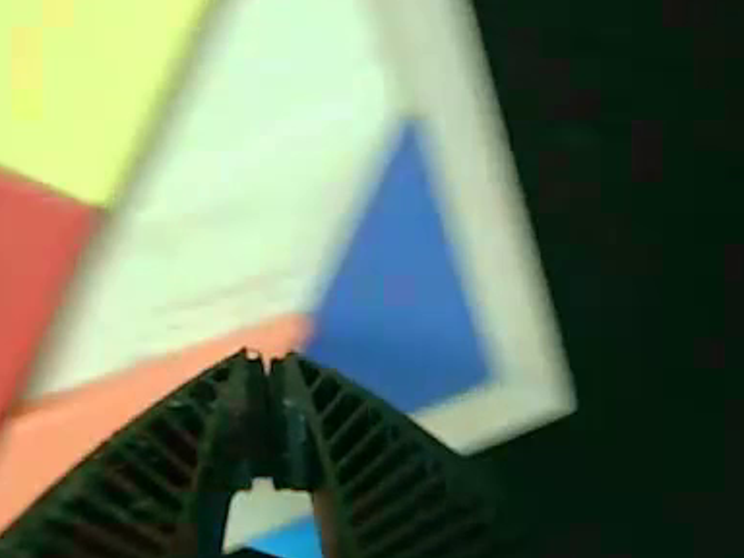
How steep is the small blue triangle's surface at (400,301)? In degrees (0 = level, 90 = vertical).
1°.
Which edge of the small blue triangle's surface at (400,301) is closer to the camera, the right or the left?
The left edge.
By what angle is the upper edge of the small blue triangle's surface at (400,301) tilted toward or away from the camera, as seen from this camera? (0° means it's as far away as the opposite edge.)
Toward the camera by 16°.
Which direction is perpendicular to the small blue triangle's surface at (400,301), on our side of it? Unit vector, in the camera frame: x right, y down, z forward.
(0.19, 0.24, -0.95)
